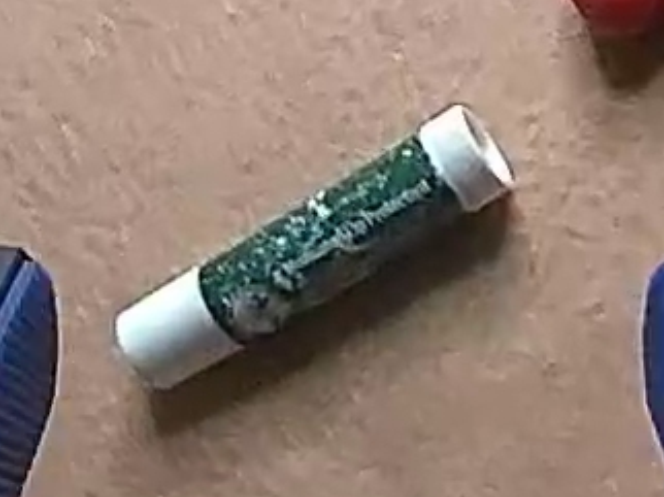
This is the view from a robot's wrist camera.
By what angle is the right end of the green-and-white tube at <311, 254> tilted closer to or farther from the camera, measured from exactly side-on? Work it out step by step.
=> Ends: right <493, 141>; left <127, 363>
Axis, left to right (right, down, forward): (0.81, -0.50, -0.30)
Result: 19 degrees closer to the camera.
